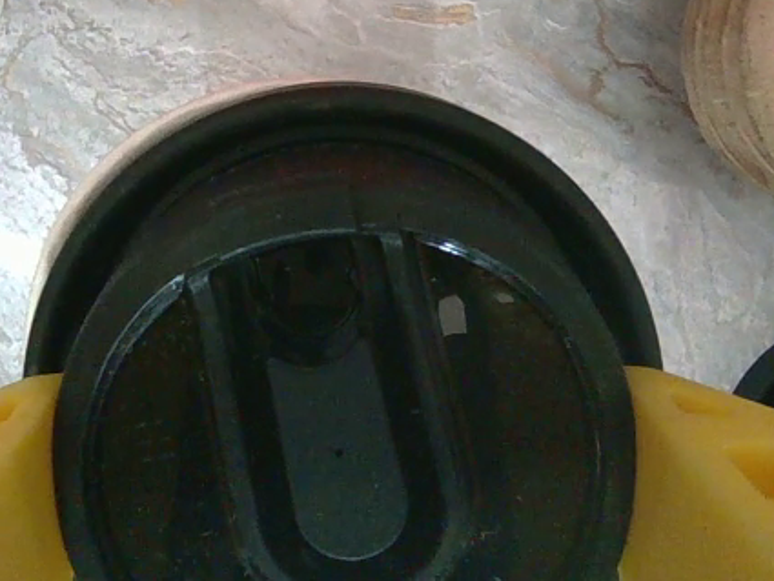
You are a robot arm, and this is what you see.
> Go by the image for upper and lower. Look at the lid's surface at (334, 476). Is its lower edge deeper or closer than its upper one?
deeper
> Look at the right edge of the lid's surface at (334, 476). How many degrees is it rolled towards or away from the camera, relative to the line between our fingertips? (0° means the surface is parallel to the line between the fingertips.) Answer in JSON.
{"direction": "away", "degrees": 2}
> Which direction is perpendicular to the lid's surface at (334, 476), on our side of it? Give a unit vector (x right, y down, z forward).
(0.11, 0.24, -0.96)
